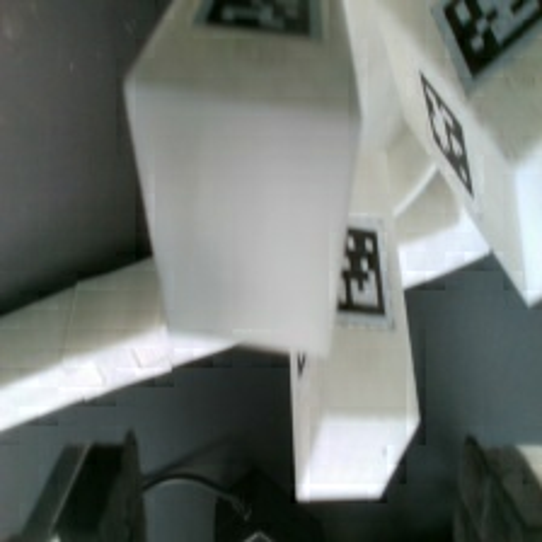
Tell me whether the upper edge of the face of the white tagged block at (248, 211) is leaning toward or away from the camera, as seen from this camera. toward
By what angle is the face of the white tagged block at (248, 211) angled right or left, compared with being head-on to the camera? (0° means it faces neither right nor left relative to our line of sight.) left by 4°
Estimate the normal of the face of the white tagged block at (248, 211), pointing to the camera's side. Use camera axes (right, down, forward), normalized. [-0.01, 0.74, -0.68]
